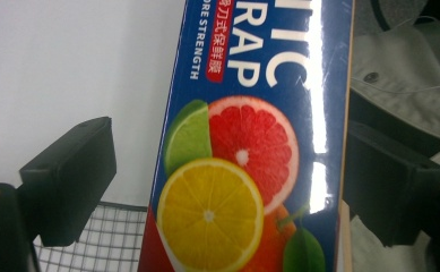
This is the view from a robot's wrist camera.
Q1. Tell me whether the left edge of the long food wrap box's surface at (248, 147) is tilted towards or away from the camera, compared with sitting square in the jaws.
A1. away

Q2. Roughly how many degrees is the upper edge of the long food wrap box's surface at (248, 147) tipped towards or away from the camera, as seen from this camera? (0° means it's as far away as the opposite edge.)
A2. away by 7°

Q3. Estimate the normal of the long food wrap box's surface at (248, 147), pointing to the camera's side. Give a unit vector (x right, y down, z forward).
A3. x=-0.08, y=-0.17, z=-0.98

